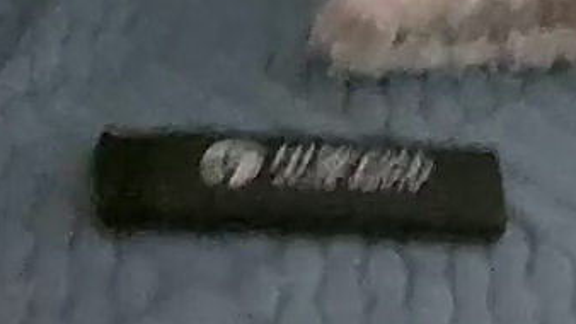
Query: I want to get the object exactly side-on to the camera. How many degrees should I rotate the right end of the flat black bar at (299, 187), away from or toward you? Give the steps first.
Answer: Ends: right (508, 203); left (90, 175)
Axis, left to right (right, down, forward): [1.00, 0.08, 0.03]
Result: turn it toward me by 2°
